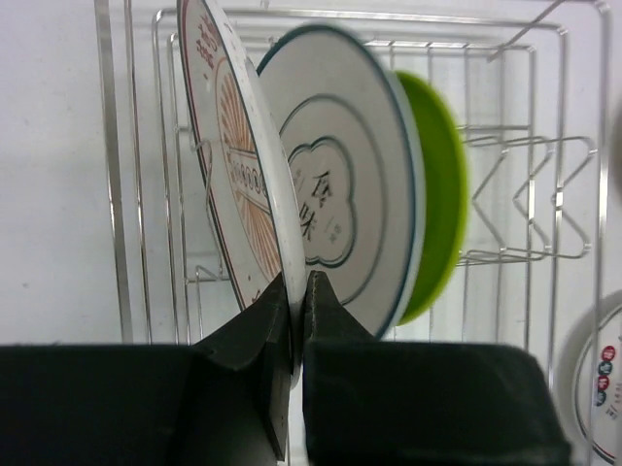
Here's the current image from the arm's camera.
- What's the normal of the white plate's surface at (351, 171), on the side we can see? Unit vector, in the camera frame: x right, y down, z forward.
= (-0.74, 0.10, -0.66)
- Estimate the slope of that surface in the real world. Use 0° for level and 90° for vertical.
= 55 deg
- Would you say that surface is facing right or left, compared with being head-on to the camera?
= left
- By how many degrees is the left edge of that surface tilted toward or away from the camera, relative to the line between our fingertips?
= 47 deg away
